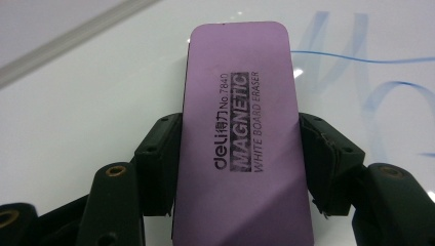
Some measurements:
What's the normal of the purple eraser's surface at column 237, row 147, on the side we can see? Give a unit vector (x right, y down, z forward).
(-0.06, -0.33, -0.94)
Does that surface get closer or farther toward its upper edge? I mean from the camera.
farther
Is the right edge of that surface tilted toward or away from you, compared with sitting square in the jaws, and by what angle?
toward by 3°
